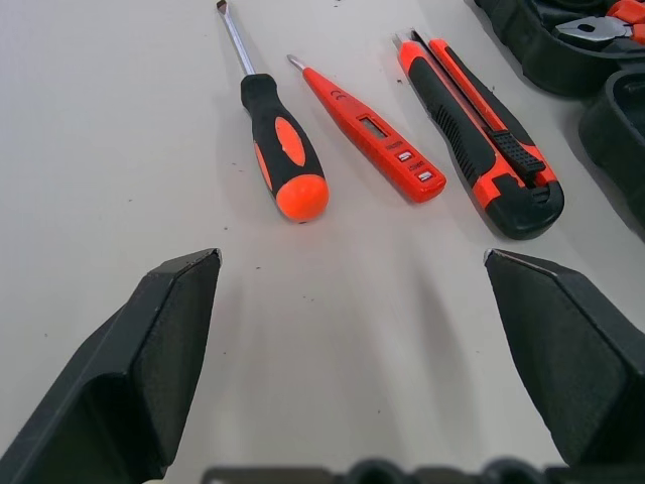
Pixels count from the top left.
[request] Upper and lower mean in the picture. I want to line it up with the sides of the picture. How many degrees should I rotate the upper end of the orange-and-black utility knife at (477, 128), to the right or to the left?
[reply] Turn it 35° right.
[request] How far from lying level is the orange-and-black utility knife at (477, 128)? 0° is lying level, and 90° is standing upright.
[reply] 3°.
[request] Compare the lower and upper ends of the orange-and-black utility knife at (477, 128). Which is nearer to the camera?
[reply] Lower.
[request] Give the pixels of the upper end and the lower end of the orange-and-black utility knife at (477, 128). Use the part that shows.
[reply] (404, 27) and (548, 229)
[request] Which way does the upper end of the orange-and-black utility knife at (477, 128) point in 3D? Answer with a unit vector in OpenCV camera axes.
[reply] x=-0.27, y=-0.81, z=0.52
